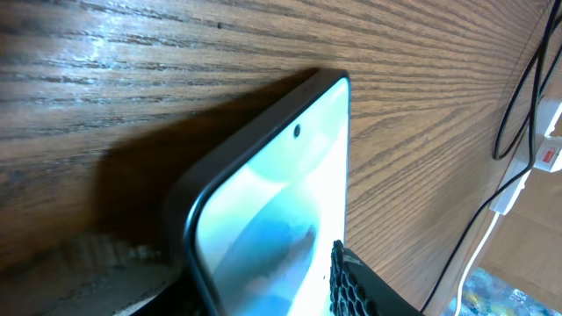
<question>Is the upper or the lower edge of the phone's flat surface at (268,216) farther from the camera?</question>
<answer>the lower edge</answer>
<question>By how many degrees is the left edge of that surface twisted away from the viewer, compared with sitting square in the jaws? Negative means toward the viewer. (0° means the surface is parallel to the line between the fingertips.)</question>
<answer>-50</answer>
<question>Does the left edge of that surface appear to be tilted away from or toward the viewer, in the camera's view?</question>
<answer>toward the viewer</answer>
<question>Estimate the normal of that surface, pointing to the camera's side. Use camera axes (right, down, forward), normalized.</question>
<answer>(0.76, 0.24, -0.61)</answer>
